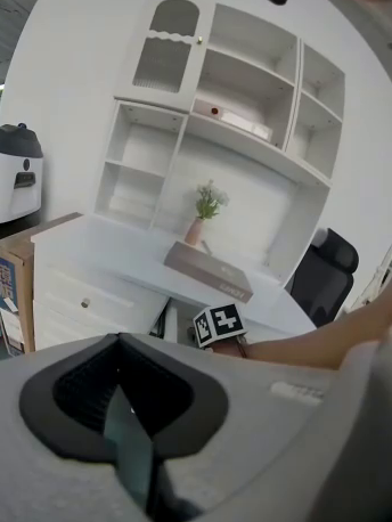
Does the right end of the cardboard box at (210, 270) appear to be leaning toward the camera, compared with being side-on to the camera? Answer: no
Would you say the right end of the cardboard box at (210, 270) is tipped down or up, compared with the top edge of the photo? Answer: down
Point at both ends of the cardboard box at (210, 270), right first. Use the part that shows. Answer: (254, 291) and (168, 251)
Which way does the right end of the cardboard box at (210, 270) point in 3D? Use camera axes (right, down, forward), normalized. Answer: x=0.90, y=0.42, z=0.08
